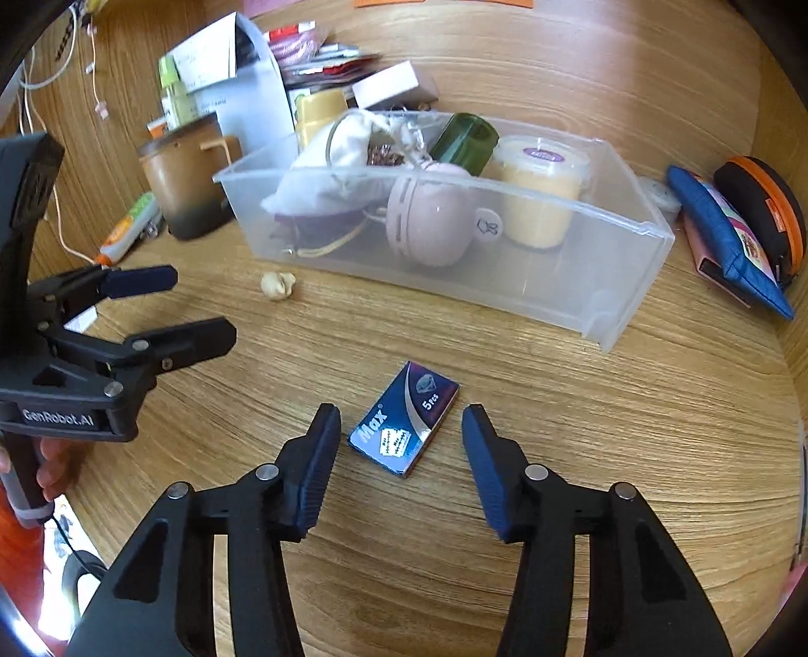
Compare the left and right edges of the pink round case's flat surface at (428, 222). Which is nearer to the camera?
Right.
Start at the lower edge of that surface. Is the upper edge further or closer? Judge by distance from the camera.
Closer.
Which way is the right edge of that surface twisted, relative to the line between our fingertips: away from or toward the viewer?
Toward.
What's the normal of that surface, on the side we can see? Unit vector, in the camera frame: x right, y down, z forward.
[-0.38, 0.76, -0.53]
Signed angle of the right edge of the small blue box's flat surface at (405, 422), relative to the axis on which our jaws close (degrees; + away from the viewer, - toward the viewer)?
-1
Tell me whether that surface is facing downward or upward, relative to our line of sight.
Up.
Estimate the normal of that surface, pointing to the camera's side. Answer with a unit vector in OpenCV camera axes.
[-0.01, -0.65, -0.76]
